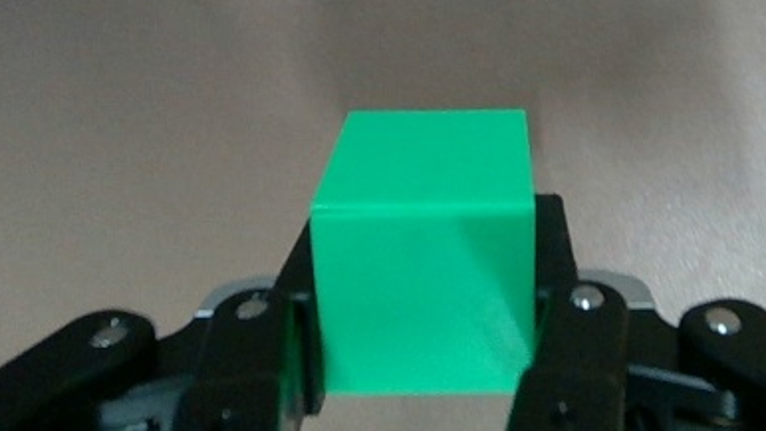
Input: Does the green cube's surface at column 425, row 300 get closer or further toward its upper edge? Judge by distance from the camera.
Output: closer
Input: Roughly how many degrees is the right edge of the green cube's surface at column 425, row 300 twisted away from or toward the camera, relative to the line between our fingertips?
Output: 1 deg toward the camera
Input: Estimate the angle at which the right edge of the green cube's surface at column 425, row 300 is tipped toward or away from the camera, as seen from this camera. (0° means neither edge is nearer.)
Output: 6 deg toward the camera
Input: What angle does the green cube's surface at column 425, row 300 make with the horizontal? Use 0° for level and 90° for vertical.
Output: 12 deg
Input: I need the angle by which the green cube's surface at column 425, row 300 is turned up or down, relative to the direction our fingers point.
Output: 1 deg up
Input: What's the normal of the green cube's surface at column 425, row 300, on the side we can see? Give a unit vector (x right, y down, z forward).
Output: [-0.14, 0.41, -0.90]
